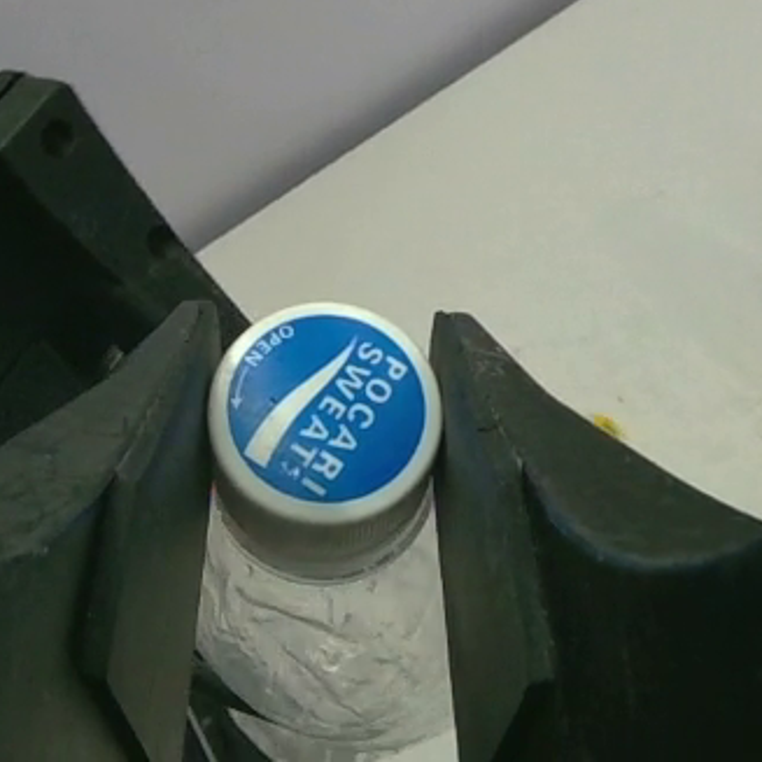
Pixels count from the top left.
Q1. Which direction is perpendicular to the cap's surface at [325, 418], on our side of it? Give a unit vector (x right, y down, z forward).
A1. (0.05, -0.38, -0.92)

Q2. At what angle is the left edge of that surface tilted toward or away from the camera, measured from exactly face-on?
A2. 0 degrees

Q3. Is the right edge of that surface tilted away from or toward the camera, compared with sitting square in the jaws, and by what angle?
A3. away by 1 degree

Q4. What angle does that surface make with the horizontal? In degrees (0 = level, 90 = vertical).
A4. 17 degrees

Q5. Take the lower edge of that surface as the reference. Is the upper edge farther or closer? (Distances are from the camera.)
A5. farther

